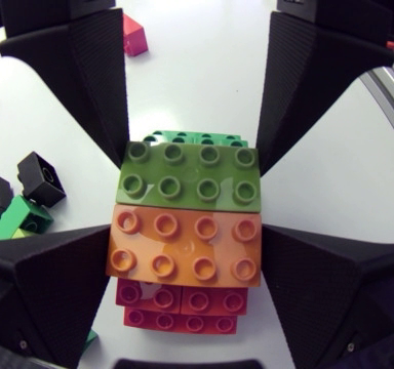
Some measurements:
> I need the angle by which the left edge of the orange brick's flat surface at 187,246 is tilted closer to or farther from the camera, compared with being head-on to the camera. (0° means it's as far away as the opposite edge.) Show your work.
Normal (right, down, forward): (0.01, -0.34, -0.94)
Result: 2 degrees farther from the camera
